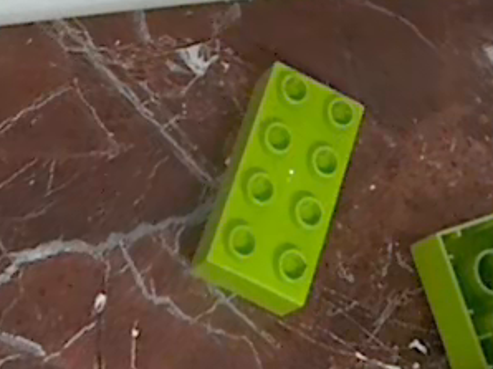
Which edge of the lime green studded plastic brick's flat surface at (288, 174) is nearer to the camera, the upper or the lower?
Lower
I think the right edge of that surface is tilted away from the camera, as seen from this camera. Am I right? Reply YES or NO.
YES
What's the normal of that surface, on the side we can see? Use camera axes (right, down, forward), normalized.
(0.31, -0.24, -0.92)
